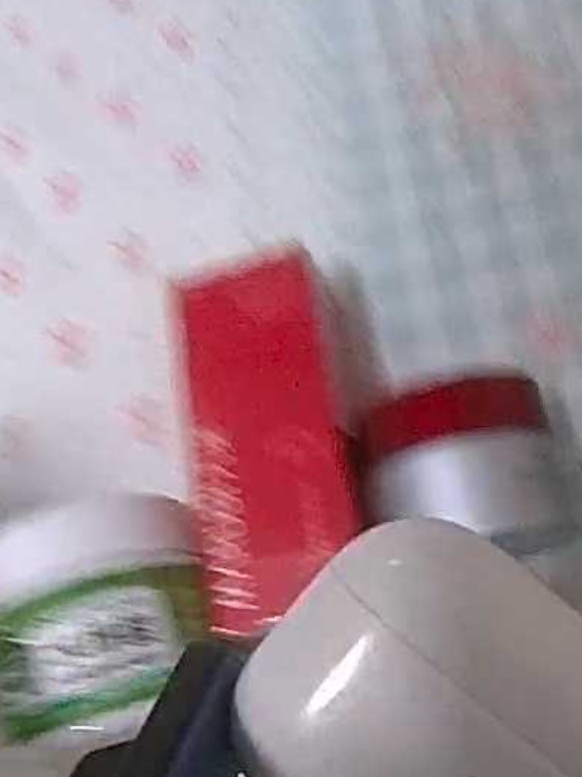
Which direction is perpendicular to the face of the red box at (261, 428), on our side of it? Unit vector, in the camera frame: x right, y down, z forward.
[-0.23, -0.38, -0.90]
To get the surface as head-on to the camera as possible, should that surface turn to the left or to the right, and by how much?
Turn it right by 16°.
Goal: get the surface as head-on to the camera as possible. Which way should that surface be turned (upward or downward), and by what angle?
Turn it down by 21°.
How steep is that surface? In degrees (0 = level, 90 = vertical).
3°.
